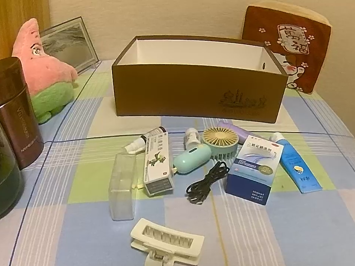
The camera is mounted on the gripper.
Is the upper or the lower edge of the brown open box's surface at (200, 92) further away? The lower edge.
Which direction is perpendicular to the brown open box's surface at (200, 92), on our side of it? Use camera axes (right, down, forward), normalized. (-0.05, 0.58, -0.81)
